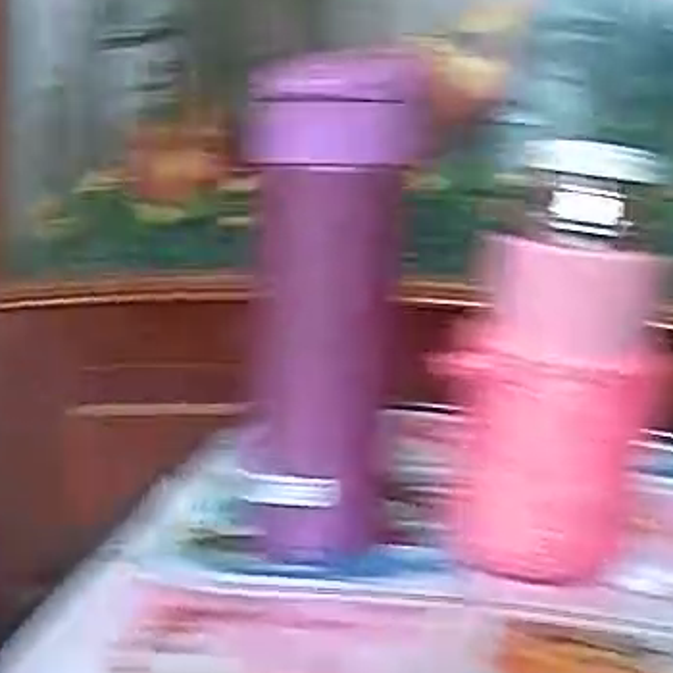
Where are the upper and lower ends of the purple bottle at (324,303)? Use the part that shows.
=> (346,50) and (312,560)
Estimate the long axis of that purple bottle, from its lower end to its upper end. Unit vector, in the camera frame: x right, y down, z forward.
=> (0.04, -0.98, -0.18)
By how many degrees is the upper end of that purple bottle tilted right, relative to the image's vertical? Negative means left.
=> 4
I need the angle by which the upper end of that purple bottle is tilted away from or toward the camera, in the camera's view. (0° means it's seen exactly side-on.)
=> 9 degrees toward the camera.
